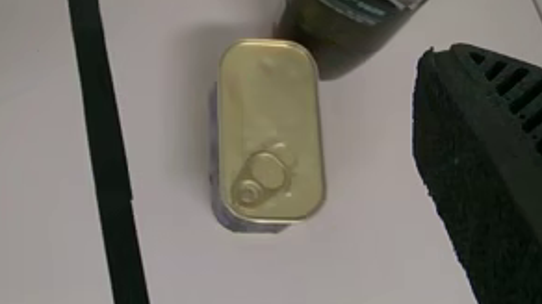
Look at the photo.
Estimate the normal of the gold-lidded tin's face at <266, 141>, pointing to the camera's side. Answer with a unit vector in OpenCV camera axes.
x=0.20, y=-0.25, z=-0.95
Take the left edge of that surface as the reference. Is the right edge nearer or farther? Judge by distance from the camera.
farther
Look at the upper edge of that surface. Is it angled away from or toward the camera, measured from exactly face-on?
away from the camera
